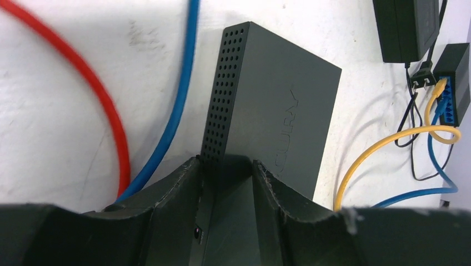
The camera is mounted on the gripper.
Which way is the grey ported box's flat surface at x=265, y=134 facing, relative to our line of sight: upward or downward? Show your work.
Normal (right, down, forward): x=0.56, y=0.17, z=-0.81
Result: downward
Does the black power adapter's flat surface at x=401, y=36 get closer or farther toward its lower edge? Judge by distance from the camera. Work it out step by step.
Normal (right, down, forward): x=-0.63, y=0.67, z=-0.38
Result: farther
